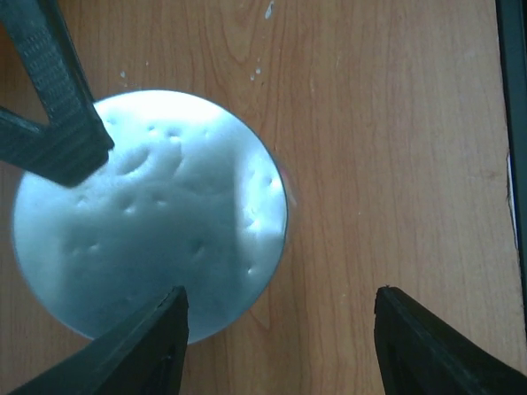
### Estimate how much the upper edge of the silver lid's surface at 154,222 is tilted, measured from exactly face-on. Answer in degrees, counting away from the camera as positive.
-7

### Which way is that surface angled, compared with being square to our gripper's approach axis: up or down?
up

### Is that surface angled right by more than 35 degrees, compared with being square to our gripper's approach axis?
nope

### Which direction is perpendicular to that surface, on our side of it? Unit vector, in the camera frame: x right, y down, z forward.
(0.17, 0.05, -0.98)

